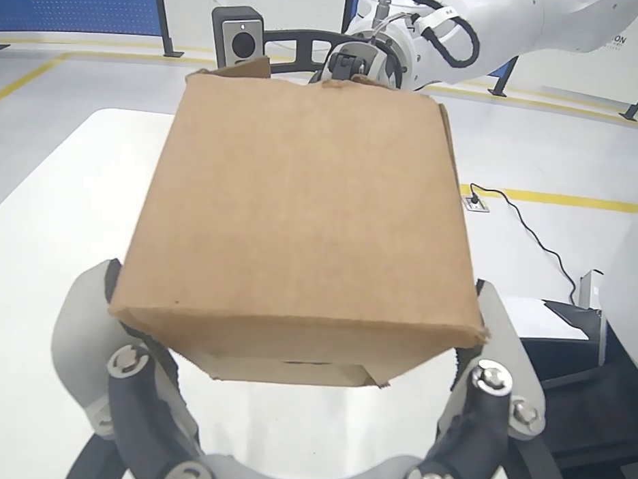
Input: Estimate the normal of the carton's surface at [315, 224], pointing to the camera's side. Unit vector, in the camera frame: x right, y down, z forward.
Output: (0.06, -0.51, -0.86)
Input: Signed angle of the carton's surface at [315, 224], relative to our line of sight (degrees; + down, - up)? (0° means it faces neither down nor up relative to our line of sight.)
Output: -33
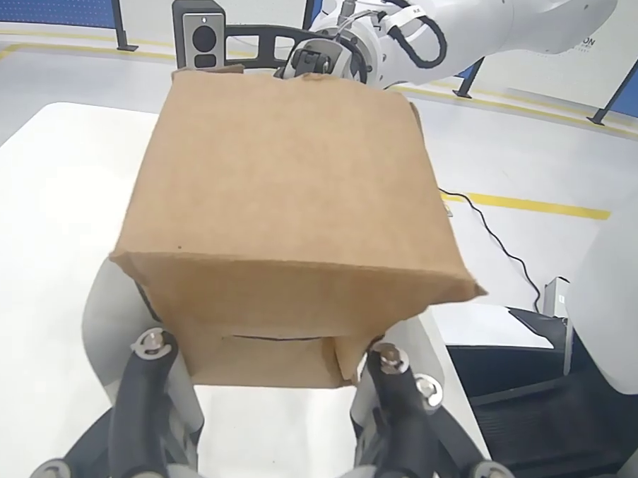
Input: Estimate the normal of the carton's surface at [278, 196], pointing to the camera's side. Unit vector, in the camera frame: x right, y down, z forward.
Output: (0.20, -0.59, -0.78)
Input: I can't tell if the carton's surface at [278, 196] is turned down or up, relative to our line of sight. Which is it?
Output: up
